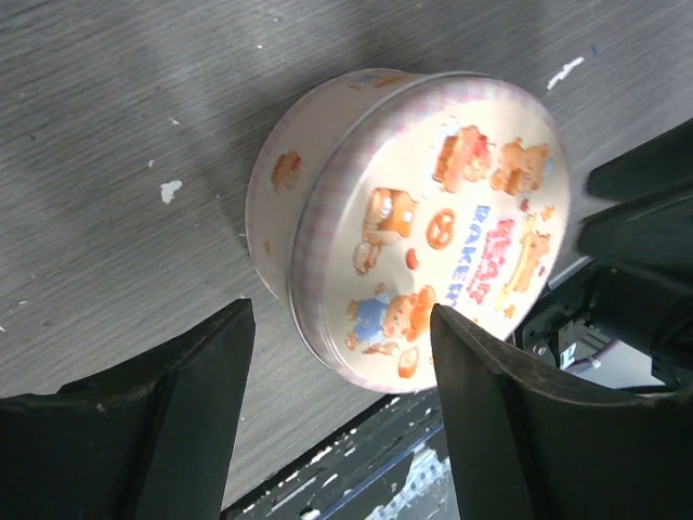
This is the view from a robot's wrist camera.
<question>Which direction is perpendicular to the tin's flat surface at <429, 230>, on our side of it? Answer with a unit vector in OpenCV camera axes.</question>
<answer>[0.47, 0.39, -0.79]</answer>
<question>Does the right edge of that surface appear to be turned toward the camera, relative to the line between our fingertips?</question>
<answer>nope</answer>
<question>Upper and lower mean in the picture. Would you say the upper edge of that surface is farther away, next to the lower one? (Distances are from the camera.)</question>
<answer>nope</answer>
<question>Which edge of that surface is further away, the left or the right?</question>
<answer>right</answer>
